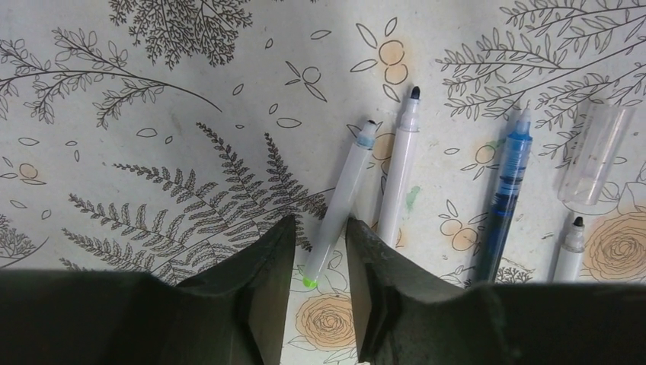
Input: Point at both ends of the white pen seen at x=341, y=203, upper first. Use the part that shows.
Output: x=372, y=121 and x=308, y=287
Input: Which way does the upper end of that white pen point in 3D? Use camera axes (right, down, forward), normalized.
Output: (0.31, -0.88, -0.36)
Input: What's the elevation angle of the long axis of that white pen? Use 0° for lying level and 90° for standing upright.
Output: 0 deg
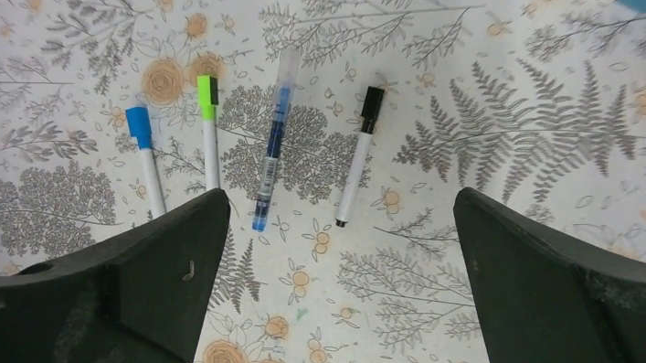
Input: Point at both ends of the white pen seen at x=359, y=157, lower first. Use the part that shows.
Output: x=340, y=227 and x=378, y=87
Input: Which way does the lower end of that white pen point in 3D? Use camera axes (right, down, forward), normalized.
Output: (-0.25, 0.95, 0.18)
